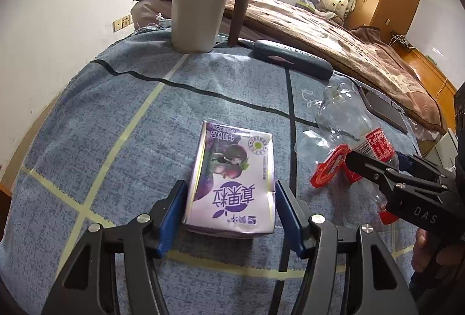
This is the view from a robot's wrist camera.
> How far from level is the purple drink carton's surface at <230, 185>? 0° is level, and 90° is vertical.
3 degrees
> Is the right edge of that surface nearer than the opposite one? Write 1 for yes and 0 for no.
0
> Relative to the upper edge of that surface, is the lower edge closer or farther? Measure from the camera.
closer
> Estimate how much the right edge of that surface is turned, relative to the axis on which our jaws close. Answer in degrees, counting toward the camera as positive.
-9
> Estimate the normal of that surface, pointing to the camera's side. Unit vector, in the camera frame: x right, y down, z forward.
[0.18, -0.46, -0.87]
